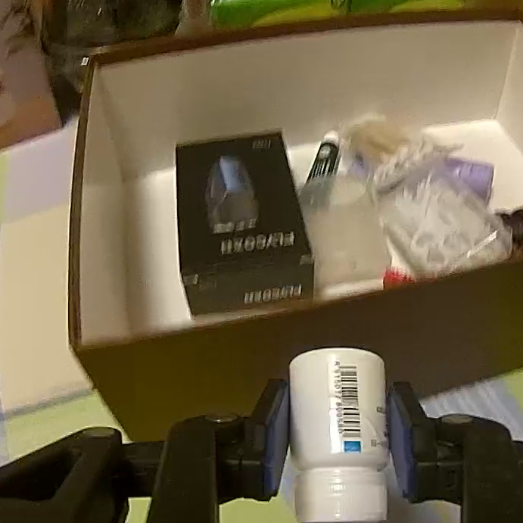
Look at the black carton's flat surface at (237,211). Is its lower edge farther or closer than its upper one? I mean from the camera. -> closer
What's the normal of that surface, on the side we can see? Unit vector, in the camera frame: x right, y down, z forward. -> [-0.05, -0.65, -0.76]
